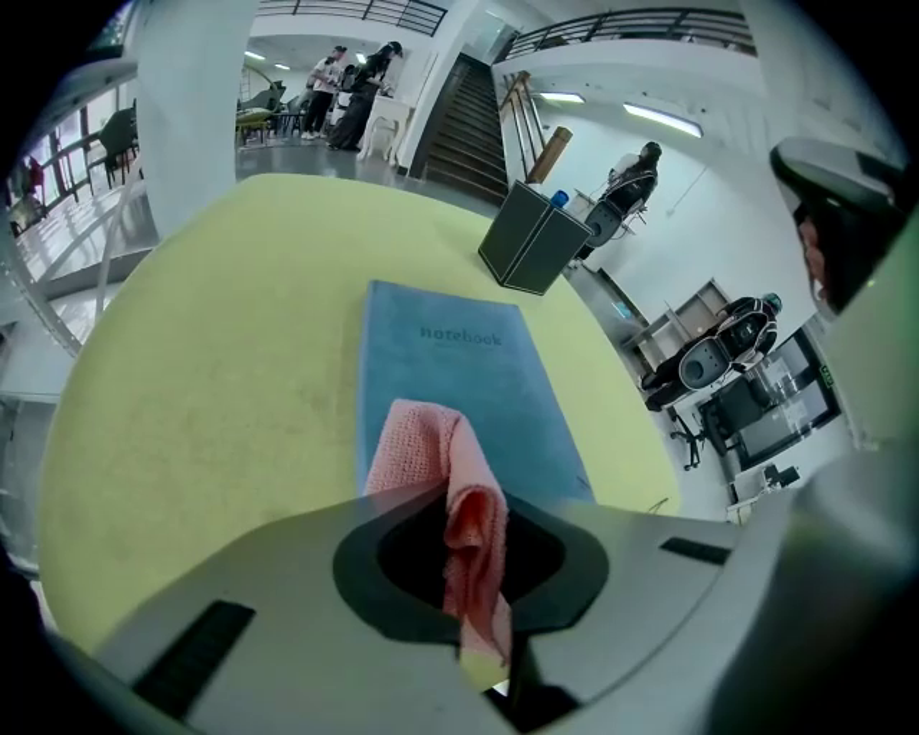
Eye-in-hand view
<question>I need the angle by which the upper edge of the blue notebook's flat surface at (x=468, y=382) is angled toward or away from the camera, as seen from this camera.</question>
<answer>32 degrees away from the camera</answer>
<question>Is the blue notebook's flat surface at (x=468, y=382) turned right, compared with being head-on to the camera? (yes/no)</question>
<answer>Yes</answer>
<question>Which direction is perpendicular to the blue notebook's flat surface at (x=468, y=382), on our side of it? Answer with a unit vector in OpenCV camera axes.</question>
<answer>[0.36, -0.54, -0.76]</answer>
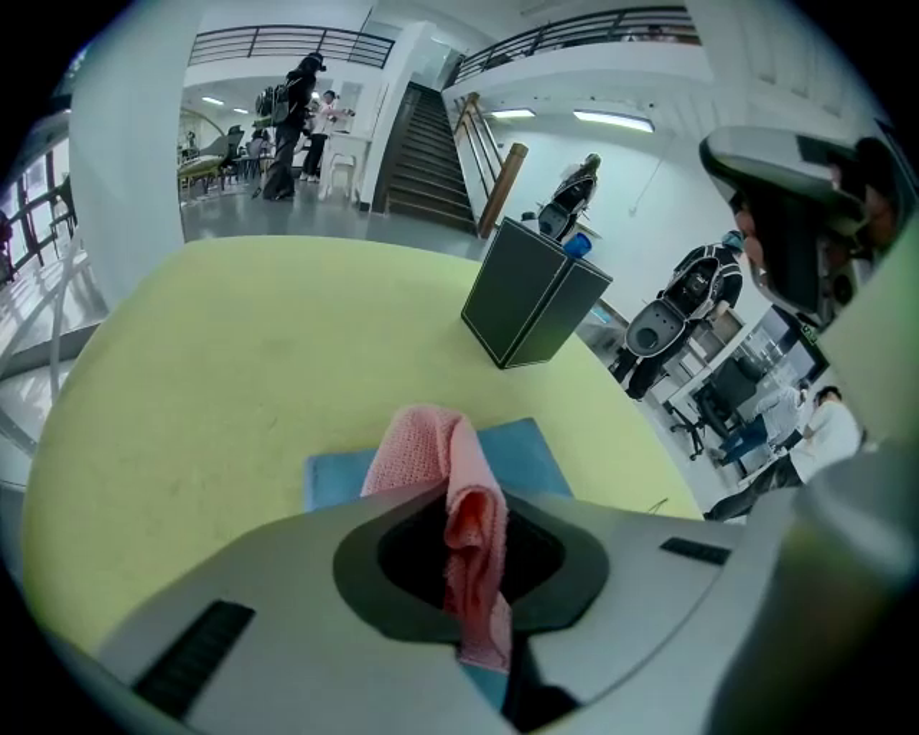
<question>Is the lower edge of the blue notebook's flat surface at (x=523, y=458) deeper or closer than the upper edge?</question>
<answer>Closer</answer>
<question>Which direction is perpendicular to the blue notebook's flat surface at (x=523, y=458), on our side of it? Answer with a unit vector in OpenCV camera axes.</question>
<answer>[0.29, -0.65, -0.70]</answer>
